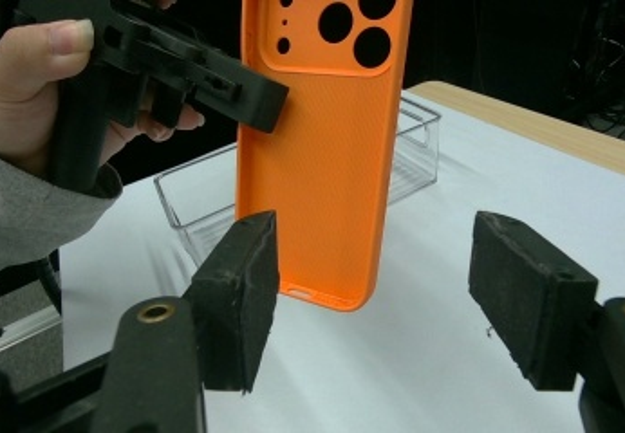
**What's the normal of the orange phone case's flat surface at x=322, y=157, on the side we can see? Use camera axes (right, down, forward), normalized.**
x=-0.51, y=0.16, z=-0.85

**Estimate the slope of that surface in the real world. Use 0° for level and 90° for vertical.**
61 degrees

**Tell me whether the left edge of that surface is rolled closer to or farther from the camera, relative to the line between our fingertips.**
farther

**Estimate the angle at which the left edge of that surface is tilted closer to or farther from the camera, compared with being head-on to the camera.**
29 degrees farther

